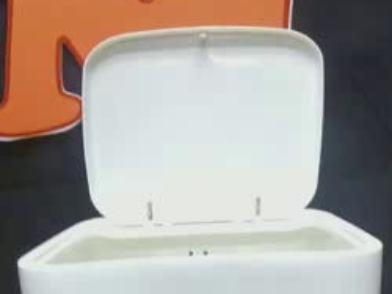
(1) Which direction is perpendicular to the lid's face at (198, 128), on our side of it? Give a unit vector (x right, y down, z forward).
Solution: (-0.03, 0.02, -1.00)
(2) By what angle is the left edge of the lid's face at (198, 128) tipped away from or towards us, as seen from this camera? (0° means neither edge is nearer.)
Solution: 2° away from us.
